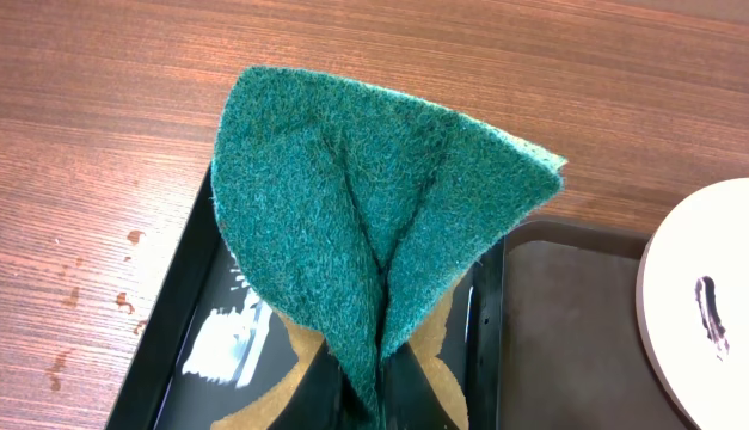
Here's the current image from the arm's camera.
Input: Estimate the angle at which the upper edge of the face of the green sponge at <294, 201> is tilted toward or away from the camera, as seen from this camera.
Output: toward by 8°
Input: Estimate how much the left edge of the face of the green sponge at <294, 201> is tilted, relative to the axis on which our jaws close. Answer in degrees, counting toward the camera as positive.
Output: -6
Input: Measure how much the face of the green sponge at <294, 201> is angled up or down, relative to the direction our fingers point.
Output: up by 16°
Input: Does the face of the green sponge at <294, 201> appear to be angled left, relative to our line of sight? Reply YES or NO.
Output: YES
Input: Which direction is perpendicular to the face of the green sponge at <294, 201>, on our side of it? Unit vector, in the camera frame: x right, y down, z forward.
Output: [-0.08, 0.16, -0.98]
